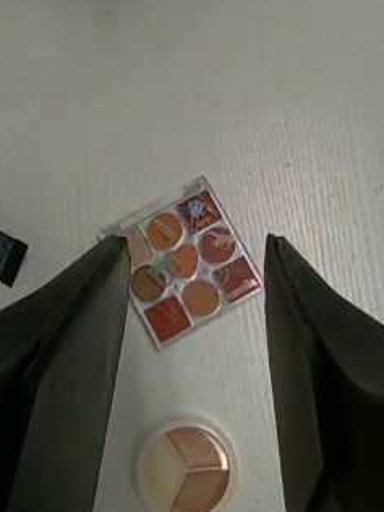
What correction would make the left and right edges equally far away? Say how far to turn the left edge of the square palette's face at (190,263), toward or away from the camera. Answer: 0 degrees
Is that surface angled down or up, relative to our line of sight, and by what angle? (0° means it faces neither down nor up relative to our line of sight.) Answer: 8 degrees up
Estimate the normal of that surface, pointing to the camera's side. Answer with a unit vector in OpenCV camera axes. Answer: (0.00, -0.14, -0.99)
